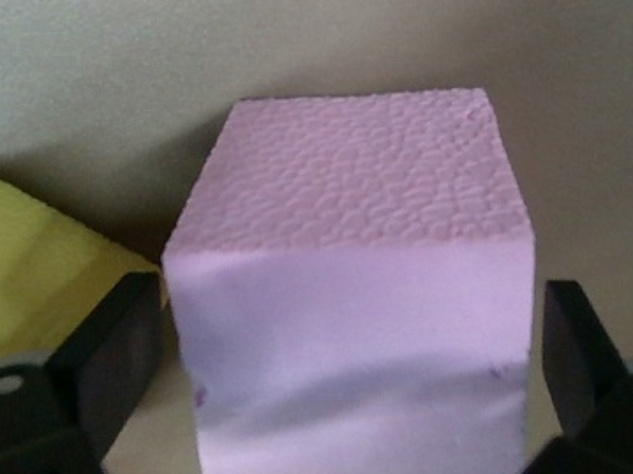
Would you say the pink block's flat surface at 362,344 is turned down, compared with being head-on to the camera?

yes

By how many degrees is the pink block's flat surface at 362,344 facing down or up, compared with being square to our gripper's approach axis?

down by 14°

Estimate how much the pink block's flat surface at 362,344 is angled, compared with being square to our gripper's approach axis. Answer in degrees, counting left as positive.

0

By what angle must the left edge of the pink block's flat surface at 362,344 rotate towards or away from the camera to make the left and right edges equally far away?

turn it towards the camera by 3°

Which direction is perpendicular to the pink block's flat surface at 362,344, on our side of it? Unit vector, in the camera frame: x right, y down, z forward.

x=-0.10, y=0.55, z=-0.83

